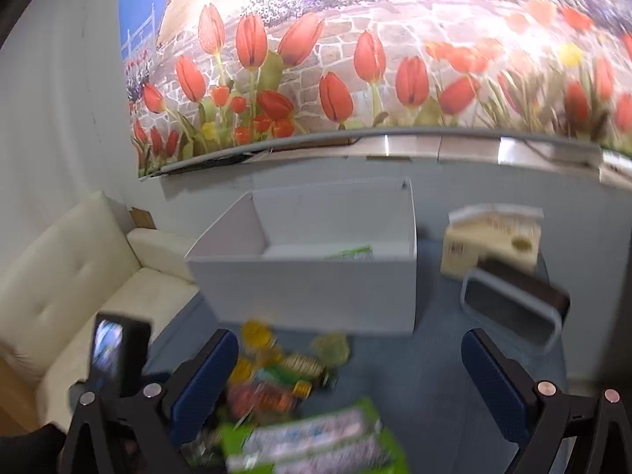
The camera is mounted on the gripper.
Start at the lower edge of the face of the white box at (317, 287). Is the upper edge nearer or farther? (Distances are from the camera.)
nearer

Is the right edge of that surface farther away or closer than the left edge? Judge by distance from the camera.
closer

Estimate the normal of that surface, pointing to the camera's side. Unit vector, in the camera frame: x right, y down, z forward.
[-0.25, 0.55, -0.80]

